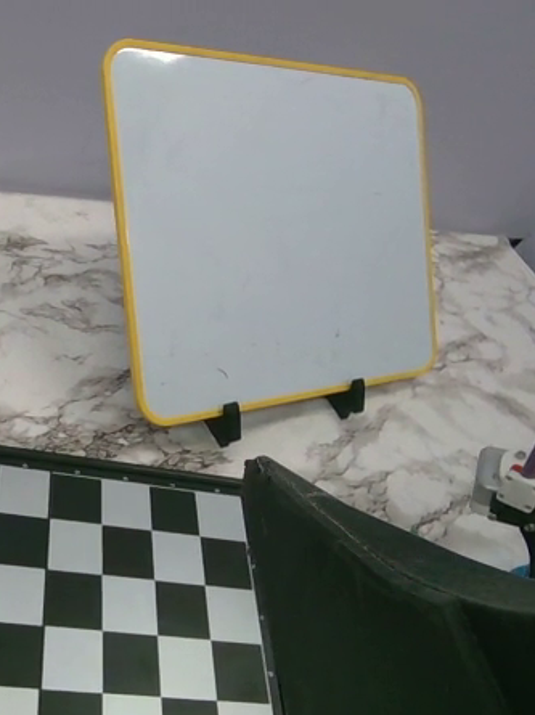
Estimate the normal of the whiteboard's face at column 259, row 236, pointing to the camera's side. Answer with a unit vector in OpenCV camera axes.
(0.68, 0.00, -0.73)
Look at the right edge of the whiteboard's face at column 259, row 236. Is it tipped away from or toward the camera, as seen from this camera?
Away.
